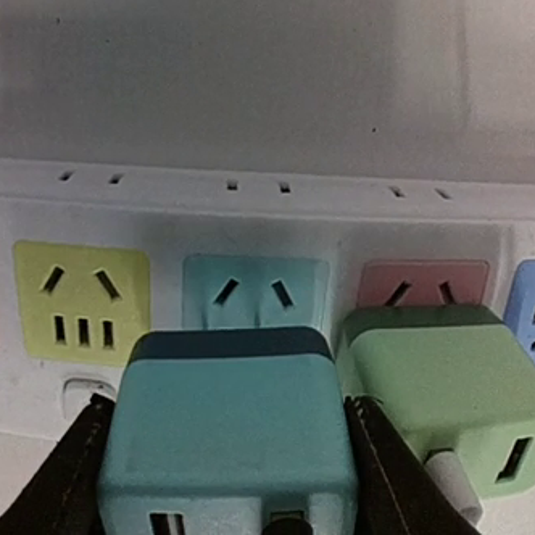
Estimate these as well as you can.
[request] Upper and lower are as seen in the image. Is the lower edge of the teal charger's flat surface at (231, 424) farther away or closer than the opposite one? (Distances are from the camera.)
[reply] closer
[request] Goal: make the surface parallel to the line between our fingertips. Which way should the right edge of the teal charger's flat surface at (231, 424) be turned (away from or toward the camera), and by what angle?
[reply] 0 degrees
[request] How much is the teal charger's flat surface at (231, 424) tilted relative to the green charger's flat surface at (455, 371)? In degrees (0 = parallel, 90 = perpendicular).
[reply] 5 degrees
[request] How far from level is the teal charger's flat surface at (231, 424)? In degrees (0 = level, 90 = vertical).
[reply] 85 degrees
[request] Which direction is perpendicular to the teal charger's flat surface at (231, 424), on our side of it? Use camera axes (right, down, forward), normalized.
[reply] x=0.02, y=-0.85, z=-0.52
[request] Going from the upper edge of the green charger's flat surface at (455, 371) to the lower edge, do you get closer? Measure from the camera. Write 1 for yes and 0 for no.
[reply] 1
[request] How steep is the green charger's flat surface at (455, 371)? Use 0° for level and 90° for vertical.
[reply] 88 degrees
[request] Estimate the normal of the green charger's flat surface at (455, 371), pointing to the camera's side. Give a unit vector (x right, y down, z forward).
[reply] x=0.06, y=-0.89, z=-0.46
